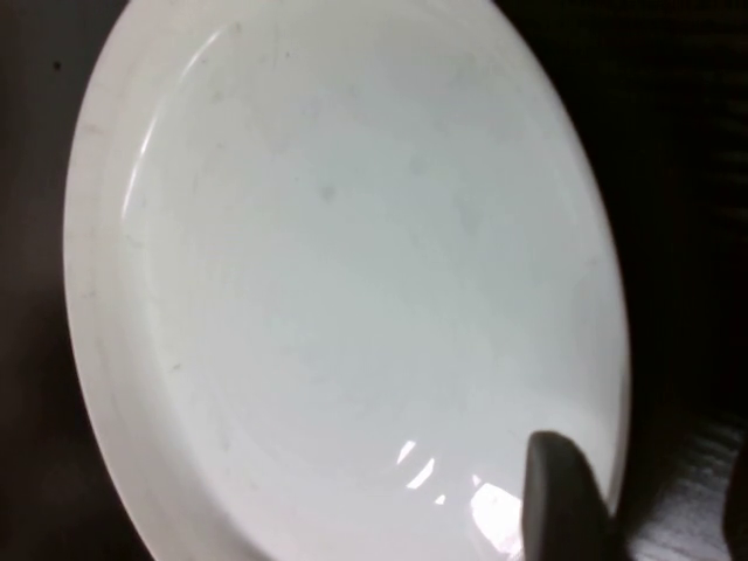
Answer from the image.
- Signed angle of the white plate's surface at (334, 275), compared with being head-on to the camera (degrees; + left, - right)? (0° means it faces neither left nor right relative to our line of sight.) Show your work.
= Normal (right, down, forward): [-0.65, 0.15, -0.74]
Result: 44
